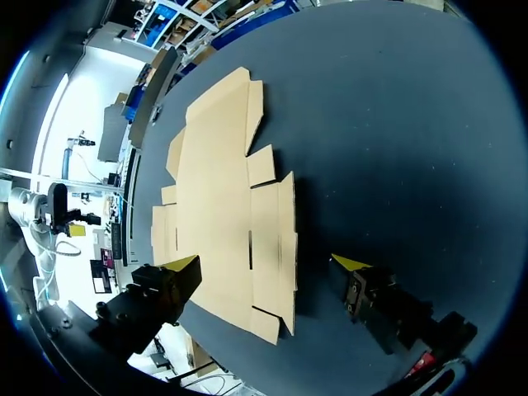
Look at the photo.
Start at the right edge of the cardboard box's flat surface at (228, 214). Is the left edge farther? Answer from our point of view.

yes

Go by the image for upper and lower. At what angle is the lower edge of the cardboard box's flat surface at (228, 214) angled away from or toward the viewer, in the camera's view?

4 deg toward

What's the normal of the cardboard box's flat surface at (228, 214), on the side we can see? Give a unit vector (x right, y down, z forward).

x=-0.60, y=-0.11, z=-0.79

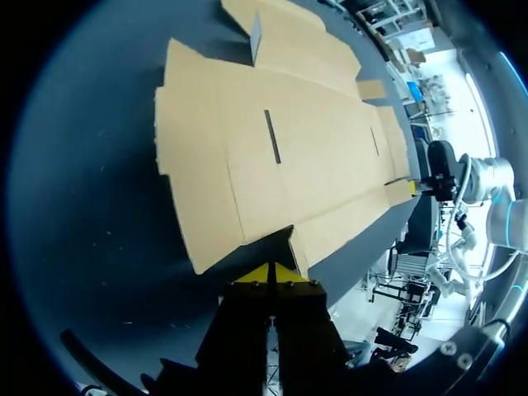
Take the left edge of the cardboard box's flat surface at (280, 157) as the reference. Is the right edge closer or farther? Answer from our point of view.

farther

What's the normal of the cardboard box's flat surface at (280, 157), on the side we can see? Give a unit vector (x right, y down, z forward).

x=0.49, y=-0.05, z=-0.87

